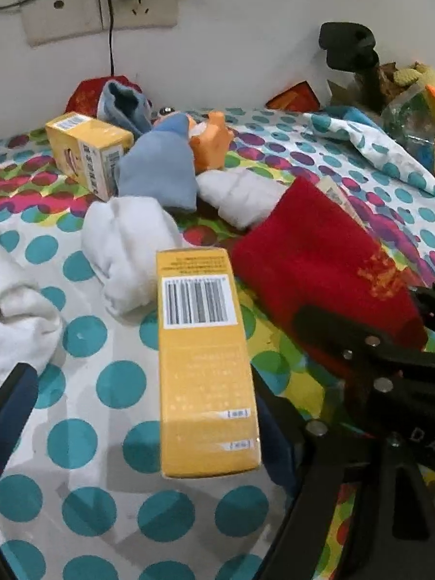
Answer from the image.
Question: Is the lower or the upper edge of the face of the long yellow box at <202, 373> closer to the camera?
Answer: The lower edge

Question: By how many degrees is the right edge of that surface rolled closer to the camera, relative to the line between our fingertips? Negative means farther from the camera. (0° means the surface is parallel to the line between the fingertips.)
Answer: 7

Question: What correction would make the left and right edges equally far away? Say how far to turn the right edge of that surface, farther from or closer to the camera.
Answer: Turn it closer to the camera by 6°

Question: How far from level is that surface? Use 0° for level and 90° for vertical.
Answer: 2°

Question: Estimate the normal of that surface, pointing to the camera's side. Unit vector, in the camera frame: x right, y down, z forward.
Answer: (0.12, -0.58, -0.81)

